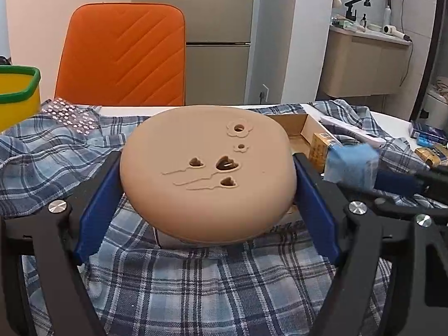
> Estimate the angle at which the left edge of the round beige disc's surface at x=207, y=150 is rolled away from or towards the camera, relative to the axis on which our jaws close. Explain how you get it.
Normal (right, down, forward): x=0.08, y=-0.66, z=-0.75
Line between the fingertips: x=1.00, y=-0.01, z=0.09
Result: Towards the camera by 1 degree
